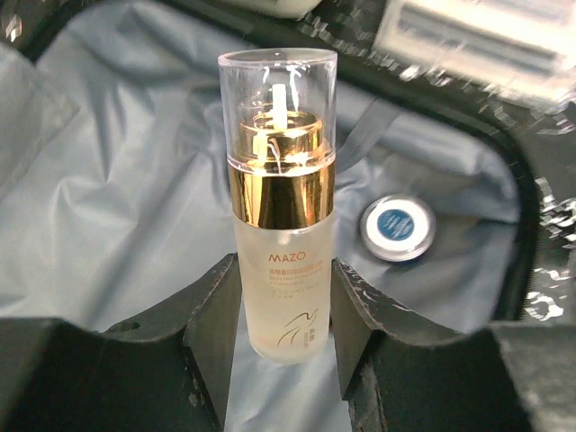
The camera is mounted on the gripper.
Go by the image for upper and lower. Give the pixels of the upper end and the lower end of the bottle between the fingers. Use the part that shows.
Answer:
x=277, y=48 and x=287, y=363
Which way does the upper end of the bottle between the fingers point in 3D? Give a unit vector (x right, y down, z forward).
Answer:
(-0.02, -0.89, -0.45)
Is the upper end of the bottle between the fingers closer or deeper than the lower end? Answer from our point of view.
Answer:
closer
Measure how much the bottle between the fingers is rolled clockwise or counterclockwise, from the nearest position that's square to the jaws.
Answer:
counterclockwise by 2 degrees
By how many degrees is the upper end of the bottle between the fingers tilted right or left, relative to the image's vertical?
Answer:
left by 2 degrees
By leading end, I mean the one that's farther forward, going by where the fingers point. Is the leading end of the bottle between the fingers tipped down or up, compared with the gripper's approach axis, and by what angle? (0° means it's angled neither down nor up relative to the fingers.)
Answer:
up by 68 degrees
